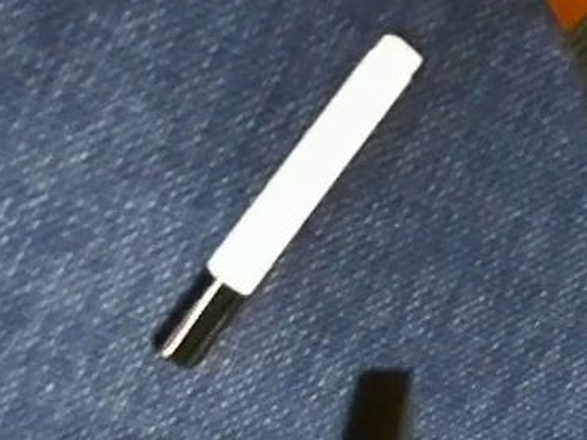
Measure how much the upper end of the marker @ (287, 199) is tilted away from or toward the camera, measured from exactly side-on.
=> 2 degrees toward
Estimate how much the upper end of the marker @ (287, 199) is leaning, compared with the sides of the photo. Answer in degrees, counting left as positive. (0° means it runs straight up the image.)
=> -36
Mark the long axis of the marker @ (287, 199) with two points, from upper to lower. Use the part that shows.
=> (405, 41) and (168, 361)
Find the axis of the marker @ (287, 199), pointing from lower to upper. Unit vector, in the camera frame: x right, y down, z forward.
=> (0.59, -0.81, -0.04)
